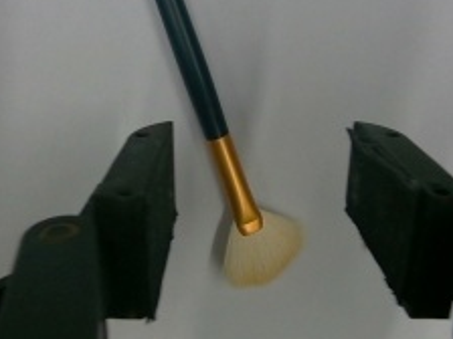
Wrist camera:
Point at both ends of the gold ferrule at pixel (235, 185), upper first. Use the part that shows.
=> (218, 138) and (252, 233)
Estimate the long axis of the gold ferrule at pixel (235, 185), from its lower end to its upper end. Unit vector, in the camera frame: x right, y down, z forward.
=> [-0.32, -0.87, -0.38]
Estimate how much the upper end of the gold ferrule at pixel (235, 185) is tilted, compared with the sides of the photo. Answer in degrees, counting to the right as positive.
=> -20
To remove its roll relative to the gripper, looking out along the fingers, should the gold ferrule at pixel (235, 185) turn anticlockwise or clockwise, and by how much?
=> turn it 19° clockwise
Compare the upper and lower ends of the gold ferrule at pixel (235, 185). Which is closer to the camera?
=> the upper end
